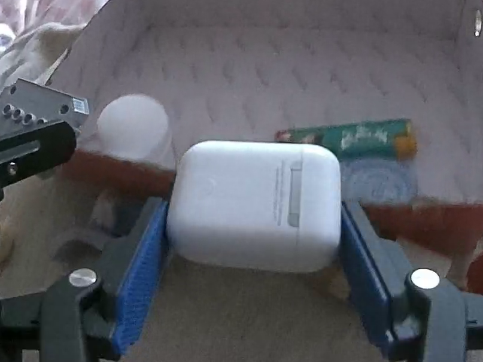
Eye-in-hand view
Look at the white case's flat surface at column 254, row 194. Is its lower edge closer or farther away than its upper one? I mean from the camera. Closer
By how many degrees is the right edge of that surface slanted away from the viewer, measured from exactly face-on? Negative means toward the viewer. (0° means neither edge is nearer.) -4
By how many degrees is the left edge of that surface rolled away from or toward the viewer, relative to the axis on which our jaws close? Away from the viewer by 5 deg
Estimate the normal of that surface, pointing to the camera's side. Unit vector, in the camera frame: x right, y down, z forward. x=-0.10, y=-0.42, z=-0.90
